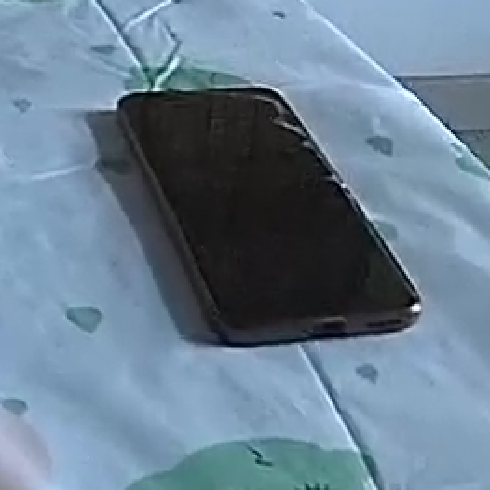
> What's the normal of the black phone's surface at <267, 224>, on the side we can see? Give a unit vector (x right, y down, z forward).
[0.13, -0.83, -0.54]
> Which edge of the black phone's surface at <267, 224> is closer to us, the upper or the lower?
lower
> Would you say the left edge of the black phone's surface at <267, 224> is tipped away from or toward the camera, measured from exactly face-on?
toward
